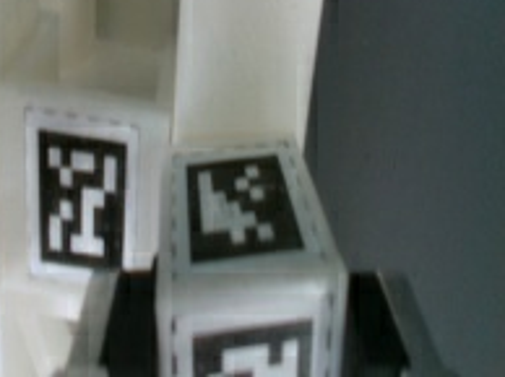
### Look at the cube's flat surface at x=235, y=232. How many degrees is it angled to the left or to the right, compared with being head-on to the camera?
1 degree right

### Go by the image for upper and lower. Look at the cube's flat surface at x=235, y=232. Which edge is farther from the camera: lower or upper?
upper

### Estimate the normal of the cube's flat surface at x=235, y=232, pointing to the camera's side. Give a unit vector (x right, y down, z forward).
(0.03, -0.82, -0.57)

